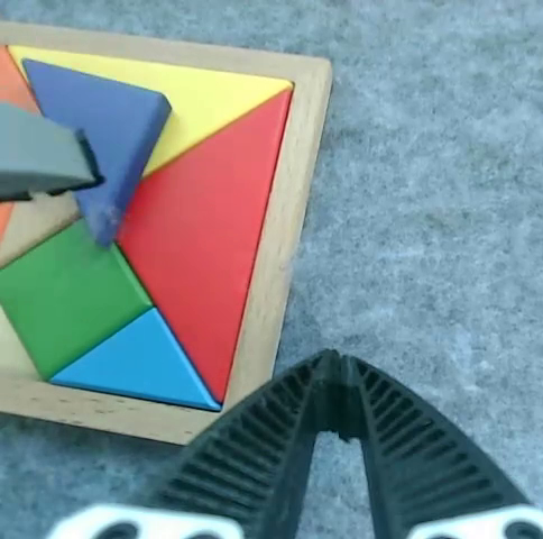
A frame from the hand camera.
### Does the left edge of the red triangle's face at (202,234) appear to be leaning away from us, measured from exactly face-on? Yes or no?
Yes.

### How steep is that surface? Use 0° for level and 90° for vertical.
1 deg.

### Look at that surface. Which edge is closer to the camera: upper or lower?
The lower edge.

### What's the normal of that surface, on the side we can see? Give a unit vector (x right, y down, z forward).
[-0.19, -0.24, -0.95]

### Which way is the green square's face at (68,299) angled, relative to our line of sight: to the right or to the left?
To the left.

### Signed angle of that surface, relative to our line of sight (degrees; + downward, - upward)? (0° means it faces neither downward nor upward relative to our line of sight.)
-13

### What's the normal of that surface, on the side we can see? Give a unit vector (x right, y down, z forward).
[-0.22, -0.24, -0.95]

